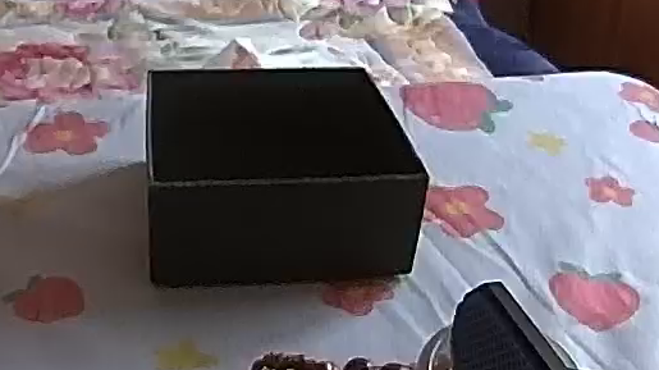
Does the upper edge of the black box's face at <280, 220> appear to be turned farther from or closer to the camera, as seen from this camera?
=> closer
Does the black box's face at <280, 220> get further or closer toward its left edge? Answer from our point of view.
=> closer
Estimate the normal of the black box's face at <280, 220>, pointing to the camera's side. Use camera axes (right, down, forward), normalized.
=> [0.20, 0.53, -0.82]
